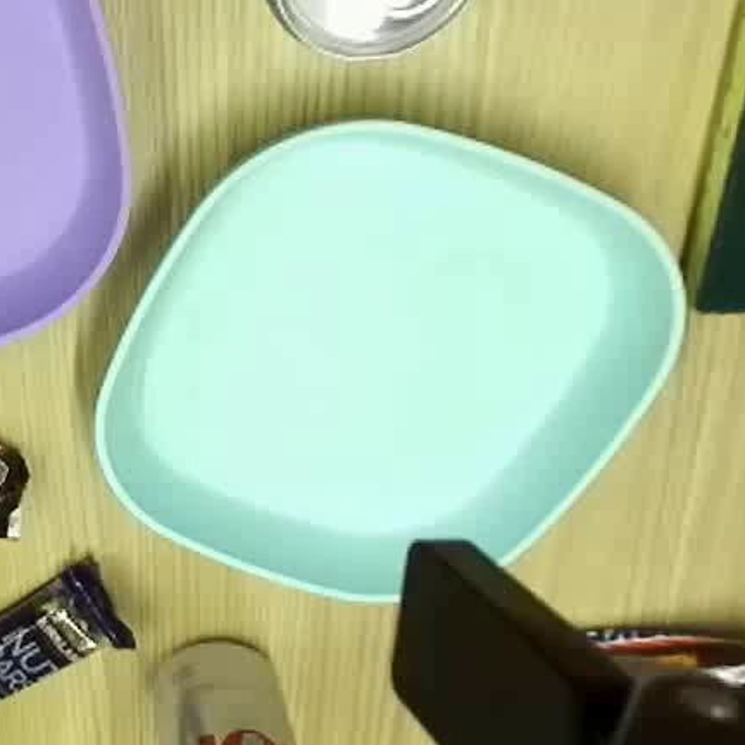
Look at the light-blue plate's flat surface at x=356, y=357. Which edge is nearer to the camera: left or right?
The left edge.
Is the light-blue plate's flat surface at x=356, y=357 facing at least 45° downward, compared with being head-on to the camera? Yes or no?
No.
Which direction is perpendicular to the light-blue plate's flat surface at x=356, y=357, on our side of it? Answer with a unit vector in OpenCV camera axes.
[0.19, 0.46, -0.87]
